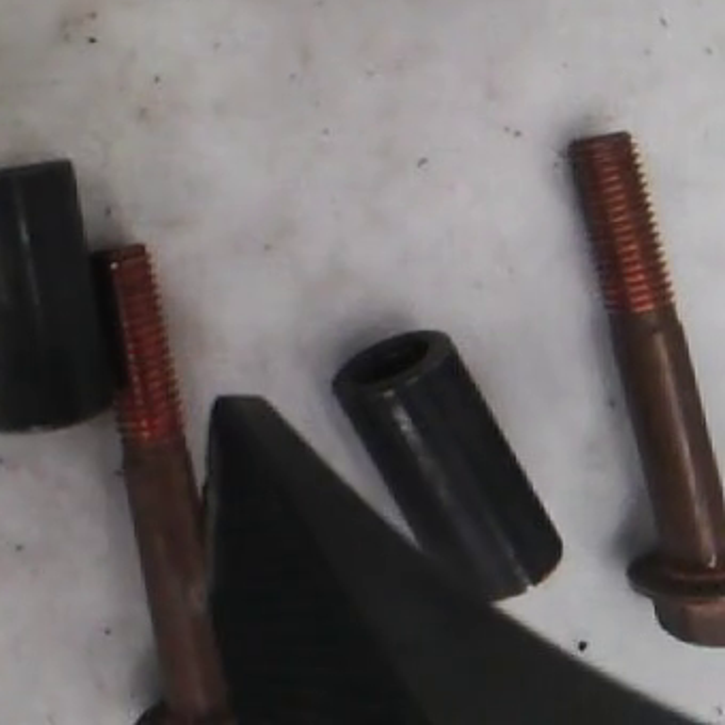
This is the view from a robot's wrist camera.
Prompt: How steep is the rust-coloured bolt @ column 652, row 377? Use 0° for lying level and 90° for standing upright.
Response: 2°

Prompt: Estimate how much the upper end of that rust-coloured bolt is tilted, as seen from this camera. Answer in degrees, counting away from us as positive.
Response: -13

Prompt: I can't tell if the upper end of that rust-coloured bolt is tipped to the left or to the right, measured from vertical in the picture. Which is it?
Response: left

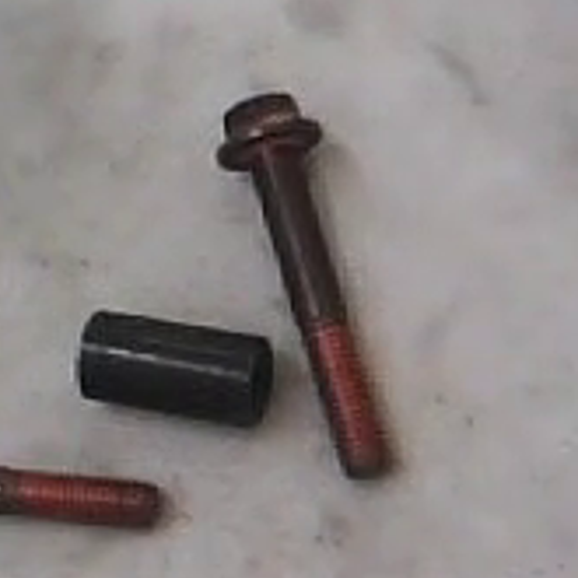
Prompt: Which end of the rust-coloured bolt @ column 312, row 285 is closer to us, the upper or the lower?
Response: lower

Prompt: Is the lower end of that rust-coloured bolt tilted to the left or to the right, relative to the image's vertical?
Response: right

